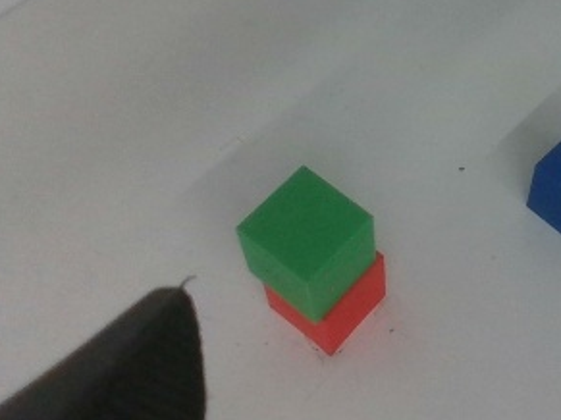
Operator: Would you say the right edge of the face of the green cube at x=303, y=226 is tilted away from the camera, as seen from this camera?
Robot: No
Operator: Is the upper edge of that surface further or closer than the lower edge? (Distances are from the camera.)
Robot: Further
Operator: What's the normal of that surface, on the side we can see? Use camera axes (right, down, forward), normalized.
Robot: x=-0.15, y=-0.43, z=-0.89
